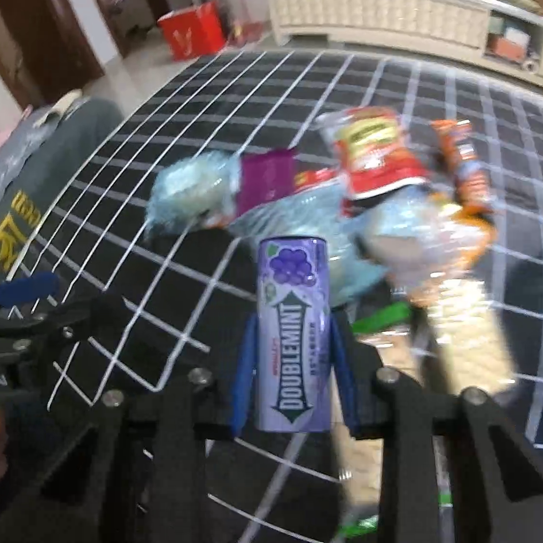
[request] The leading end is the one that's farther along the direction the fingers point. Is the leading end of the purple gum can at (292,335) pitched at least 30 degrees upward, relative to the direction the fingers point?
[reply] Yes.
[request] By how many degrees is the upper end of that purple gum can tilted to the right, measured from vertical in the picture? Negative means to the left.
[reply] -1
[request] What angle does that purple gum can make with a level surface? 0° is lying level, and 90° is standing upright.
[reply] 9 degrees.
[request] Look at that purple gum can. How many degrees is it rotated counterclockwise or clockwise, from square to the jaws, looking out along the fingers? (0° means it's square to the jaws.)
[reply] 2 degrees counterclockwise.
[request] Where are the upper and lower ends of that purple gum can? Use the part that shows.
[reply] (289,236) and (294,432)
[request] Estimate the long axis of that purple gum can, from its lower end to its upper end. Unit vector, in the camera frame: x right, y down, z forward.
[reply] (0.00, -0.95, 0.30)
